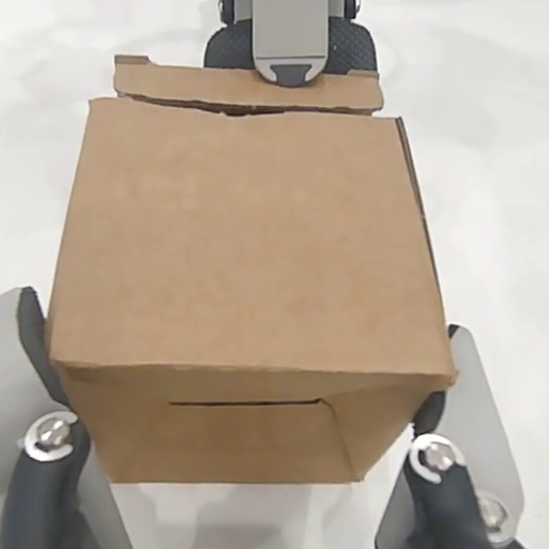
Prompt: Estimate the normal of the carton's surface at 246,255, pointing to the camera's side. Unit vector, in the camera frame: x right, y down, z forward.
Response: x=0.08, y=-0.61, z=-0.79

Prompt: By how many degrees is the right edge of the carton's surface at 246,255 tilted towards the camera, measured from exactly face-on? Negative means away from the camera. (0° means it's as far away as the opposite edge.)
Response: -3

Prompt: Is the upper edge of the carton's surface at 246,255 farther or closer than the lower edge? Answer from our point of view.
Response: Farther.

